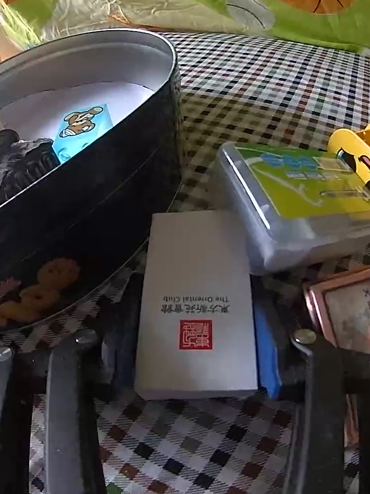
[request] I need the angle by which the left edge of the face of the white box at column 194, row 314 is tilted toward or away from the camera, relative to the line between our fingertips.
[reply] Away by 4 deg.
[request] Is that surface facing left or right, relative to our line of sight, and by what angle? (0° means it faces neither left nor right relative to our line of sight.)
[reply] Left by 4 deg.
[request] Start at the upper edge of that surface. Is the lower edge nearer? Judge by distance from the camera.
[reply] Yep.
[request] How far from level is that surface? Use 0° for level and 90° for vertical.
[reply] 3 deg.
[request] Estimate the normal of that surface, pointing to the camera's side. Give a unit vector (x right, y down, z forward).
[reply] [-0.09, -0.54, -0.83]
